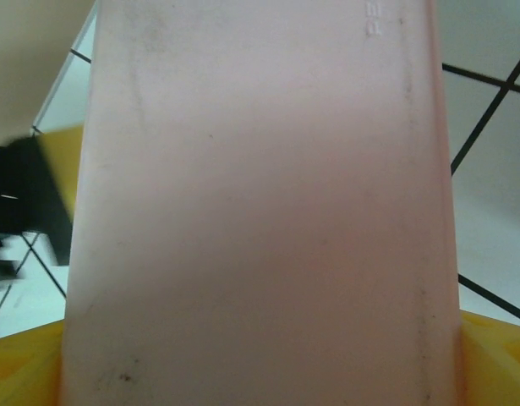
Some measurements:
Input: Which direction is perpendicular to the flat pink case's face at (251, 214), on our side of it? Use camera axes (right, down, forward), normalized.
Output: x=-0.02, y=-0.14, z=-0.99
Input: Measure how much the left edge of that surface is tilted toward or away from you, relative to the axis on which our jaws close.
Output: 2° away
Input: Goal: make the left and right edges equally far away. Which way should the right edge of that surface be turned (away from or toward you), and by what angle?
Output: turn it 3° away from me
